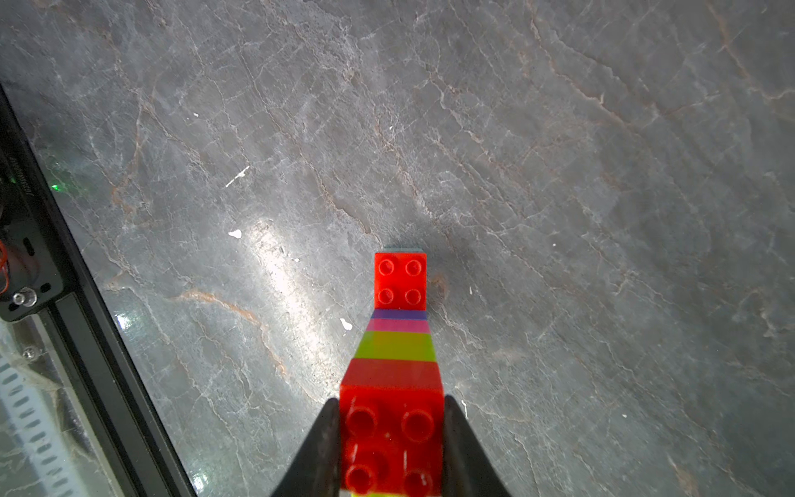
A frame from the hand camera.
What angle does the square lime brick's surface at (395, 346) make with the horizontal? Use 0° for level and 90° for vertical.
90°
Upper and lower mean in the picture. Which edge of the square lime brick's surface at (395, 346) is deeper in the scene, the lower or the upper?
Upper
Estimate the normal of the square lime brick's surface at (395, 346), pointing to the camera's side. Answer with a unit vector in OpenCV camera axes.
[0.02, -1.00, -0.05]
